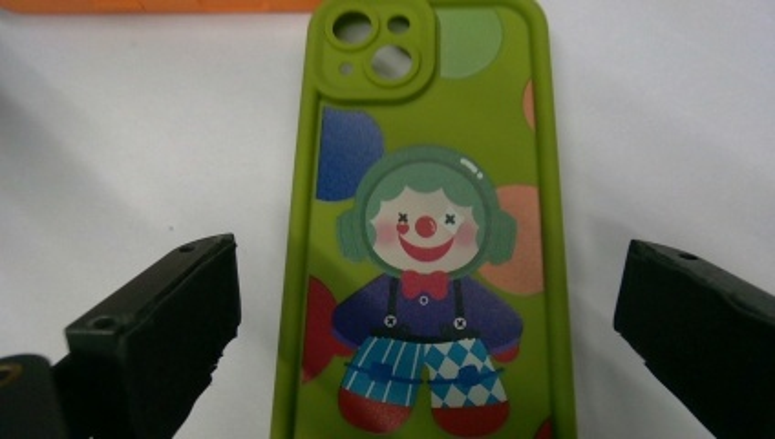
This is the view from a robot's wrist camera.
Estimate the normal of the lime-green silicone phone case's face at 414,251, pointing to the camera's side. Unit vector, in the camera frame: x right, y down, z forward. [-0.08, -0.22, -0.97]
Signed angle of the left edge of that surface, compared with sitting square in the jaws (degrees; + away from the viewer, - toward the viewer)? 5
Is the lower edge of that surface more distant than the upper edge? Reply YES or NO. NO
